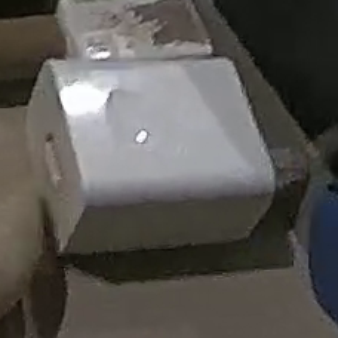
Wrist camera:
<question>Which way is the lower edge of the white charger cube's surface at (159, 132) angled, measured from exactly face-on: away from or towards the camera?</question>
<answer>towards the camera</answer>
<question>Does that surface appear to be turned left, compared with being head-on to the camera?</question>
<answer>no</answer>
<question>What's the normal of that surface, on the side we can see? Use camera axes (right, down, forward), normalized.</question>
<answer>(0.31, -0.58, -0.75)</answer>
